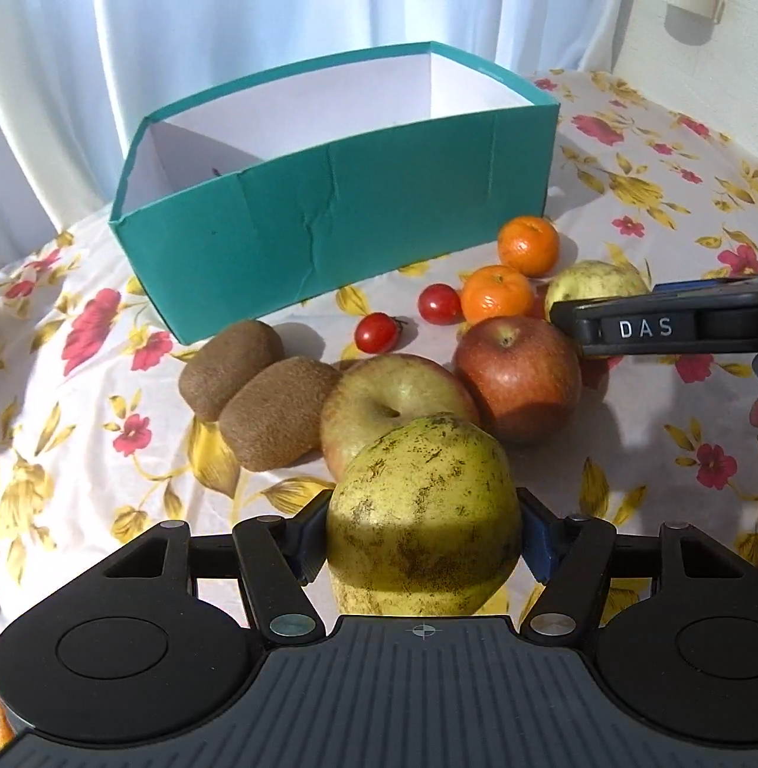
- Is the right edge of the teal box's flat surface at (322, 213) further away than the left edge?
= yes
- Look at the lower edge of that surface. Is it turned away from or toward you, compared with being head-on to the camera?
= away
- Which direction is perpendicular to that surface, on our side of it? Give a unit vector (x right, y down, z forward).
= [0.35, 0.78, -0.52]
